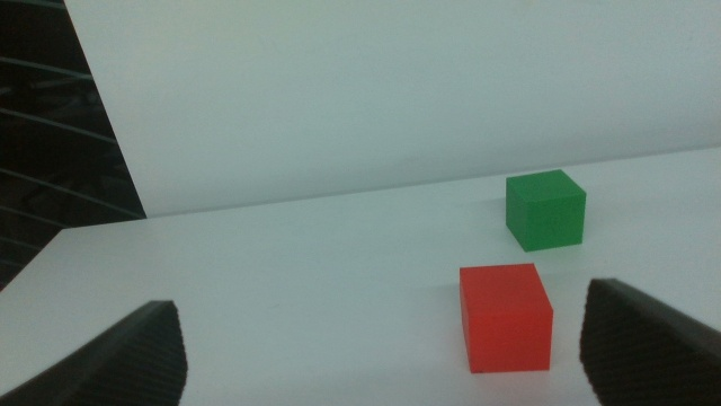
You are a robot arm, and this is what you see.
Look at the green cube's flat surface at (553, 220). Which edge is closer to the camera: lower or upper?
the upper edge
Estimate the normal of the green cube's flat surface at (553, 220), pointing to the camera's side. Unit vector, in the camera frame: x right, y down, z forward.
(0.02, 0.50, -0.87)
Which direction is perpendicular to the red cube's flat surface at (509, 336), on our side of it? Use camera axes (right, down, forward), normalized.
(-0.06, 0.48, -0.87)
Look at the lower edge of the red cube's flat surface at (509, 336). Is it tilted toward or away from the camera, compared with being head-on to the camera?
away from the camera
